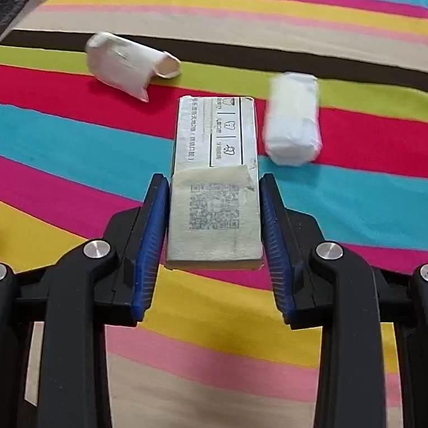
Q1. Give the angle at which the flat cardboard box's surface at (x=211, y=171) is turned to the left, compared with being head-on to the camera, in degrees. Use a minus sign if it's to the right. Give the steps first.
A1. Normal (right, down, forward): x=-0.13, y=-0.35, z=-0.93
Result: 9

